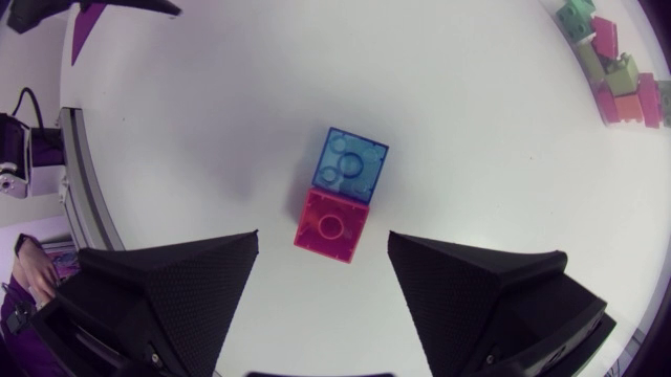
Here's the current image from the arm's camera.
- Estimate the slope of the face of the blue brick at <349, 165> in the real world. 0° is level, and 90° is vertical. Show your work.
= Normal (right, down, forward): (-0.13, 0.11, -0.99)
Up: (-0.13, 0.12, -0.98)
Result: 1 degree.
